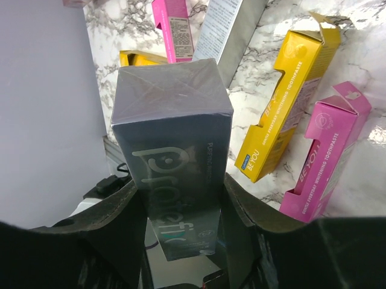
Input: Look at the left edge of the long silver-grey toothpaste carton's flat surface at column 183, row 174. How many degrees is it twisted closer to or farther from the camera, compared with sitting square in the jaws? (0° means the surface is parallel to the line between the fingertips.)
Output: Closer by 7 degrees
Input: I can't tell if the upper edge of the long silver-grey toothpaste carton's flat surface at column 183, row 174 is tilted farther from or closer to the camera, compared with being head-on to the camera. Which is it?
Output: Closer
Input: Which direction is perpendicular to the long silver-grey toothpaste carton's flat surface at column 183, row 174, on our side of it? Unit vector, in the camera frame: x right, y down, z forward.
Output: [0.12, 0.74, -0.66]
